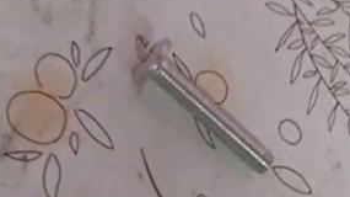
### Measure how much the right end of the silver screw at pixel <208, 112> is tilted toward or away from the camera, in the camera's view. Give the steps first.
Ends: right <270, 169>; left <144, 52>
Axis, left to right (right, down, forward): x=0.76, y=0.65, z=0.07
Result: Away by 6 deg

